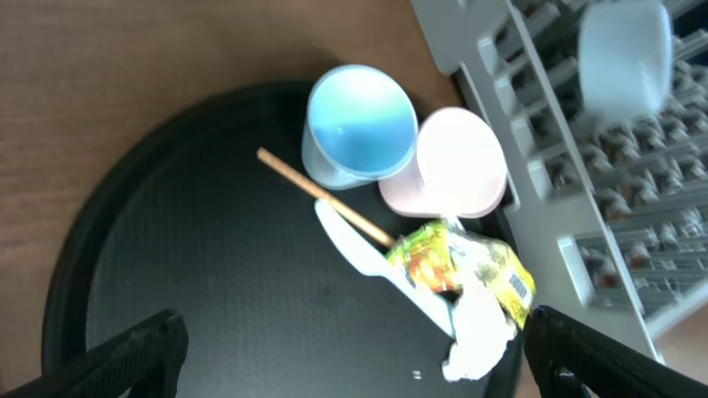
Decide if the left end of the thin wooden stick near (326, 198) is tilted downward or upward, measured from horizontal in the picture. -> upward
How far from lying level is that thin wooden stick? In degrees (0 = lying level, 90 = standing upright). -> 0°
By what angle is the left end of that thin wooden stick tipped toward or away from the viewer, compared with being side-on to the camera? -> toward the viewer by 4°
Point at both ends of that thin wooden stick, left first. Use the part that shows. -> (257, 150) and (393, 244)
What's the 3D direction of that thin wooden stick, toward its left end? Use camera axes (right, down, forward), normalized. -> (-0.81, -0.57, -0.13)
